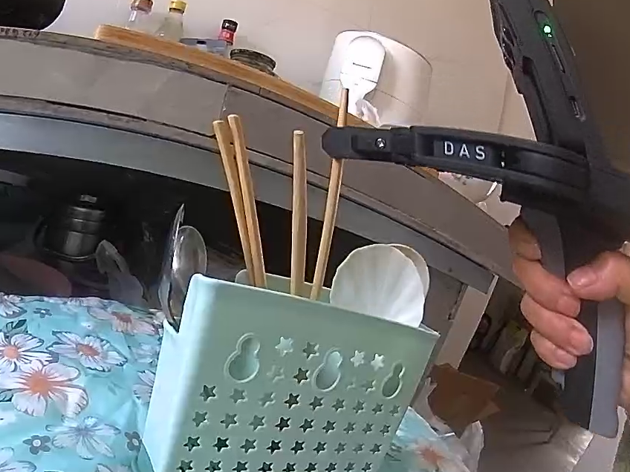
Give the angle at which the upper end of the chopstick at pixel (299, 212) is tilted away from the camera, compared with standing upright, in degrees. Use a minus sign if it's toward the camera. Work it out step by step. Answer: Ends: upper (298, 130); lower (296, 295)
Axis, lower to upper (right, down, forward): [0.07, -0.92, -0.37]
Up: [0.35, -0.93, -0.13]
Result: -15
